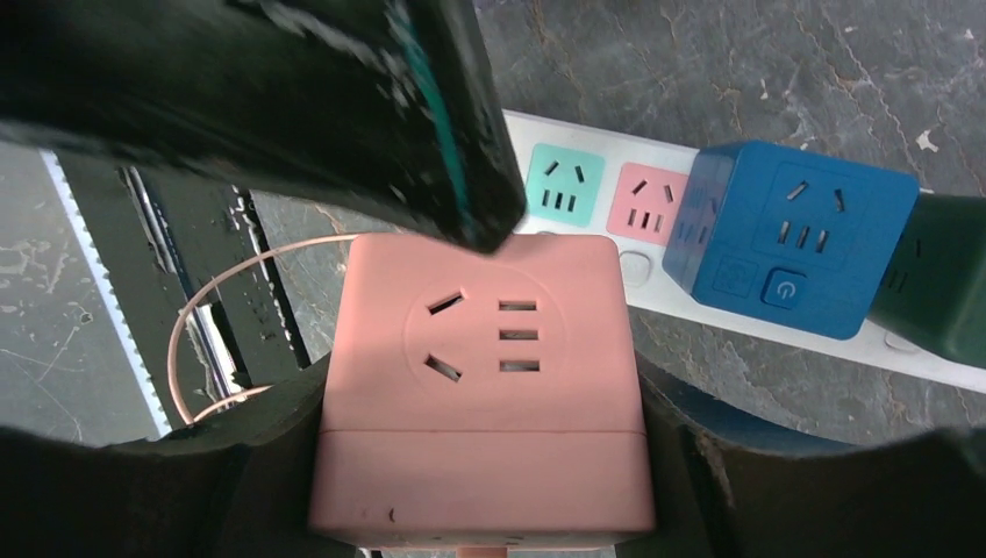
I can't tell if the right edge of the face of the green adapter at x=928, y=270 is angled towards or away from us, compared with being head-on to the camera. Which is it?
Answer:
towards us
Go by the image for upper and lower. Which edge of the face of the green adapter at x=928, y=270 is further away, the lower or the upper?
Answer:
the upper edge
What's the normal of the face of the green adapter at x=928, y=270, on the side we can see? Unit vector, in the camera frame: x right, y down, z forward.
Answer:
(-0.97, -0.24, 0.08)
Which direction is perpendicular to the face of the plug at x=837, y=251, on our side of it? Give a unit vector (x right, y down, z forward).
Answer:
(-0.15, 0.20, -0.97)
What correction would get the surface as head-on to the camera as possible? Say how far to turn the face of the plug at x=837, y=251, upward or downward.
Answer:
turn it upward by 10 degrees
